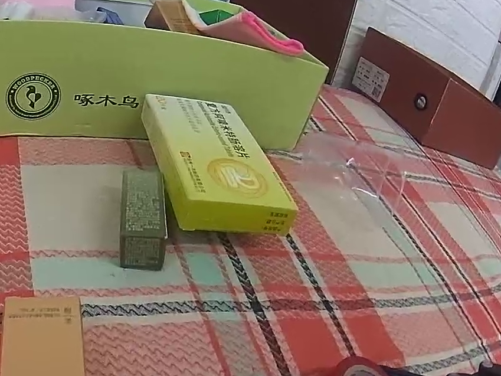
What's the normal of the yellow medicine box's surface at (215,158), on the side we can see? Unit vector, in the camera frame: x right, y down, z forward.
x=0.35, y=-0.78, z=-0.51
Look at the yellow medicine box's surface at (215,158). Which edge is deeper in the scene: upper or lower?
the upper edge
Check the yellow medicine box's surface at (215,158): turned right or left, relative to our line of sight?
right
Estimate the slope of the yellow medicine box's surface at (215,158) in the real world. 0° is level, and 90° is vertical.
2°
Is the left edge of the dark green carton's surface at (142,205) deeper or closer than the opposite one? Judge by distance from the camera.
closer
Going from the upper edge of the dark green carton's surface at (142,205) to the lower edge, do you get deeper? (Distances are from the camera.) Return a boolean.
false
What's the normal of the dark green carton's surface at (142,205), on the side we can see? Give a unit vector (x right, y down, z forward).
x=0.27, y=-0.78, z=-0.56
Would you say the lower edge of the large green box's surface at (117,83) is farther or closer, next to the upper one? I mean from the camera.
farther
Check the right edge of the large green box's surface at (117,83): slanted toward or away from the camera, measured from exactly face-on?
away from the camera
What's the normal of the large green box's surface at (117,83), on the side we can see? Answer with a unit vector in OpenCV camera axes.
x=0.42, y=0.64, z=-0.65
